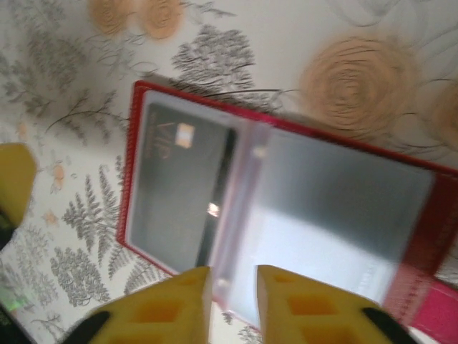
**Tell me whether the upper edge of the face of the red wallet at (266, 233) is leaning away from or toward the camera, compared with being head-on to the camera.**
toward

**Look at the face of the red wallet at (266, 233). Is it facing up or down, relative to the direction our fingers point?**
up

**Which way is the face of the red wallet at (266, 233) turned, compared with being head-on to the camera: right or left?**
left

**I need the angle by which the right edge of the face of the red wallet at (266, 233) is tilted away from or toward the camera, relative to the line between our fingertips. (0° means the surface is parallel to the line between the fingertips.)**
toward by 25 degrees

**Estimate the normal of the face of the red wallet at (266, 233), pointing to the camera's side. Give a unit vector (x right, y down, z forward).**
[-0.43, 0.19, -0.88]

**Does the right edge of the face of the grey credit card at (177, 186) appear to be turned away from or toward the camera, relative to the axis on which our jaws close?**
toward

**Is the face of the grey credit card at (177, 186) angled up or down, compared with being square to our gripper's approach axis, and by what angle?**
up by 14 degrees

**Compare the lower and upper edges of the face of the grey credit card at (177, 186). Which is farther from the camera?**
lower

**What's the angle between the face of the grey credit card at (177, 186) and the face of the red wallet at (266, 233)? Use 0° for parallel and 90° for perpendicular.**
2 degrees

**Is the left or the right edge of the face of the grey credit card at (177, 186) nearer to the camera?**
right

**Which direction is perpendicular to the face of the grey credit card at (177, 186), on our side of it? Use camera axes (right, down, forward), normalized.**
[-0.47, 0.18, -0.87]

